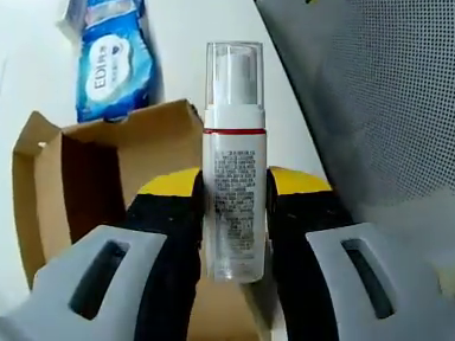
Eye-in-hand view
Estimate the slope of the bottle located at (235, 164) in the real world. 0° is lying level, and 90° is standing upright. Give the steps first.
Ends: upper (234, 43); lower (236, 282)
Axis, lower to upper (right, down, forward): (0.00, -0.99, -0.11)
Up: (-0.10, -0.11, -0.99)
Result: 13 deg
